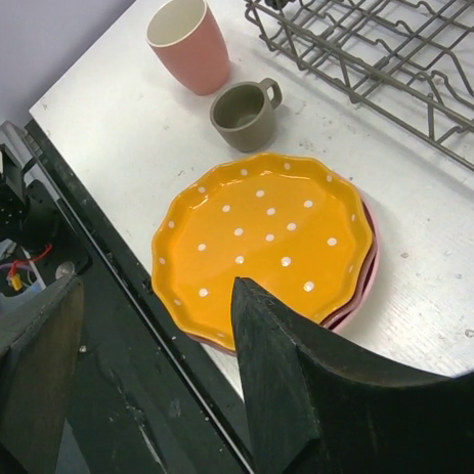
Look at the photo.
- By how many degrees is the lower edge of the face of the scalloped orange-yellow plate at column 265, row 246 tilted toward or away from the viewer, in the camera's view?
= toward by 28 degrees
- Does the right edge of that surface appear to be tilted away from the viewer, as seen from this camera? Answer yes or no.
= no
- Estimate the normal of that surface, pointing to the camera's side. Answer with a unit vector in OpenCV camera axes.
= x=-0.29, y=-0.48, z=-0.83
